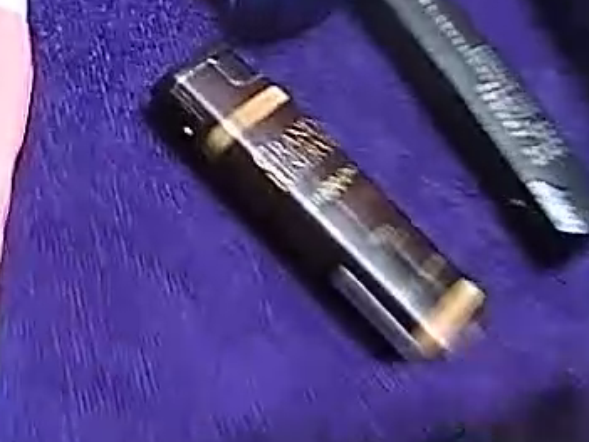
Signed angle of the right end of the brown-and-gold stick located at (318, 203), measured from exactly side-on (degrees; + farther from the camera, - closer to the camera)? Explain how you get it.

Ends: right (457, 343); left (175, 66)
Axis, left to right (right, down, forward): (0.71, 0.69, -0.10)
Result: -5

